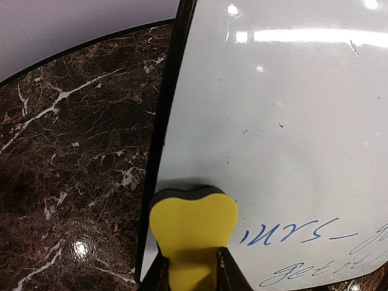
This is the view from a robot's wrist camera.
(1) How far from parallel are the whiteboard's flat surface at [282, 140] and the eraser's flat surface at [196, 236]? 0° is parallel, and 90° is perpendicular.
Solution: 34 degrees
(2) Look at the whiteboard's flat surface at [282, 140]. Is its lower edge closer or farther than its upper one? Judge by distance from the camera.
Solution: farther
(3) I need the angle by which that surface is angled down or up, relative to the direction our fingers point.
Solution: 8 degrees down
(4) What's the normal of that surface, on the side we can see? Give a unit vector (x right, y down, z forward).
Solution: (0.00, 0.52, -0.85)
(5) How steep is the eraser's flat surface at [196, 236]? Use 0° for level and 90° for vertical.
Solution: 19 degrees
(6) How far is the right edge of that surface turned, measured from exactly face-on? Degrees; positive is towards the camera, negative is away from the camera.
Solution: -12
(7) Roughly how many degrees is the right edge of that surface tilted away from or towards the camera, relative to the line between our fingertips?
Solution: 10 degrees away from the camera
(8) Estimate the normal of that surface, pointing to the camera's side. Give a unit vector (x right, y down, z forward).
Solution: (0.19, -0.02, -0.98)
